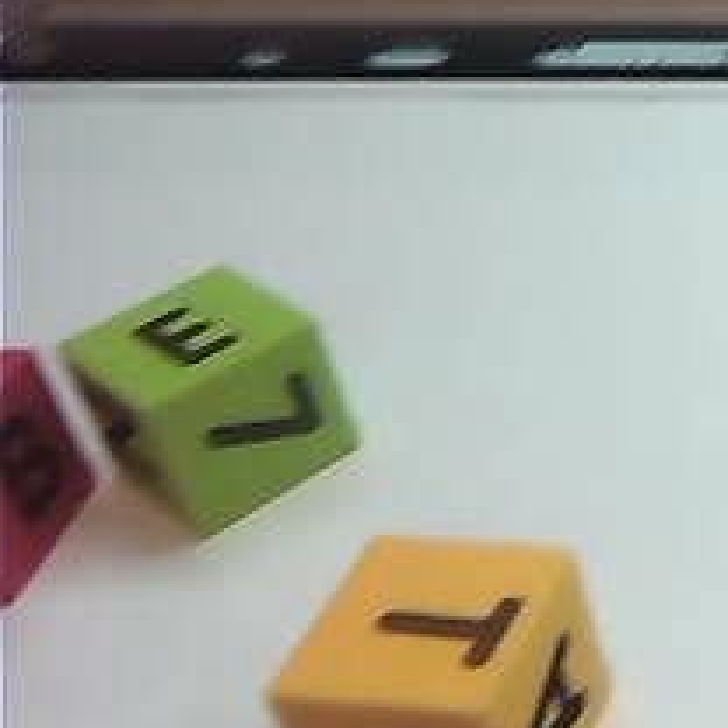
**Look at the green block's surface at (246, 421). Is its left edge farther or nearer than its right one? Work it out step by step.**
Normal (right, down, forward): (0.53, 0.36, -0.77)
Result: nearer

